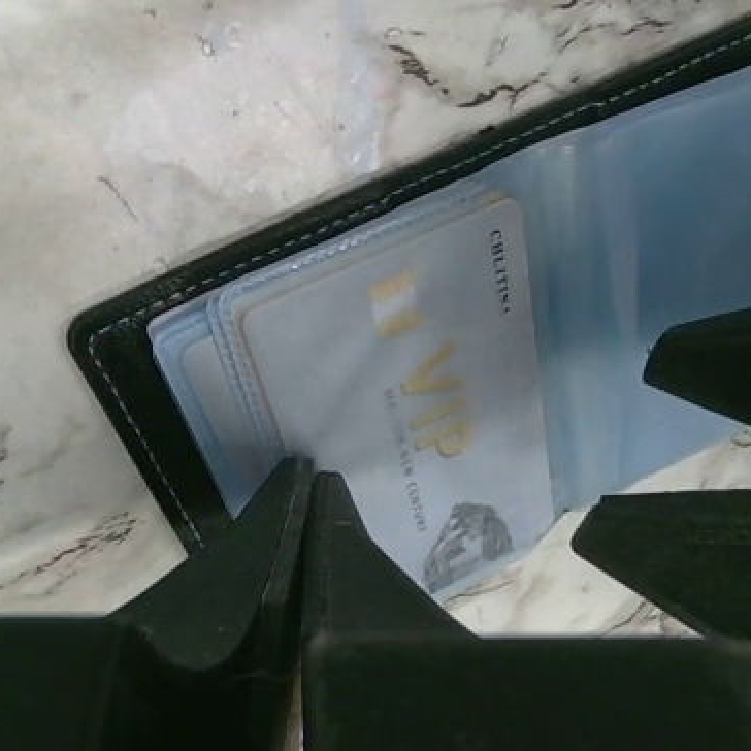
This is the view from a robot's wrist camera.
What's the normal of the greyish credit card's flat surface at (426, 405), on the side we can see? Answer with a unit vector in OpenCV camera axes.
(0.44, 0.43, -0.79)

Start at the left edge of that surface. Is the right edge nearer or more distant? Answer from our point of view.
more distant

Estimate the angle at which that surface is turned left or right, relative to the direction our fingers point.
25° right

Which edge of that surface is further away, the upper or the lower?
lower

